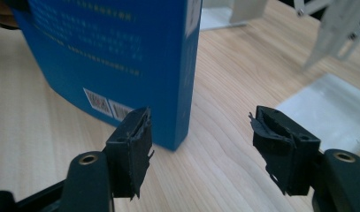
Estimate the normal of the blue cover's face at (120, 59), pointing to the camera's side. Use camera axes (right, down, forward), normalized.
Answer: x=-0.44, y=0.58, z=-0.68
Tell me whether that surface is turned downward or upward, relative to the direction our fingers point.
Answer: downward
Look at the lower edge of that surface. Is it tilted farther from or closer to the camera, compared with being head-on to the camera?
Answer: farther from the camera
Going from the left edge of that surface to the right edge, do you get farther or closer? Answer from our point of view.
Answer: closer
